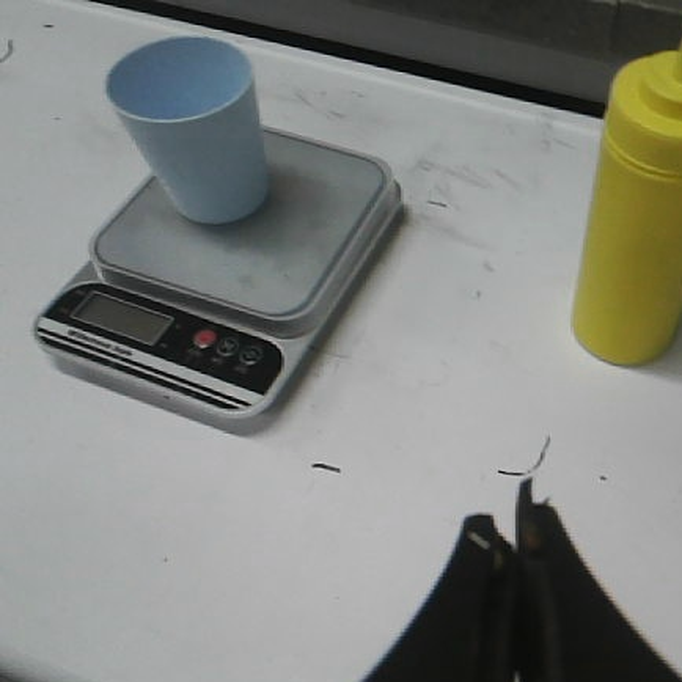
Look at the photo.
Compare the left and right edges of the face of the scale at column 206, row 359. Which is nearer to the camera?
right

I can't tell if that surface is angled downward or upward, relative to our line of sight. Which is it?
up

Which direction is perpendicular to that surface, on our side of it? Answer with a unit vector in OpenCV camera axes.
(-0.18, -0.52, -0.84)

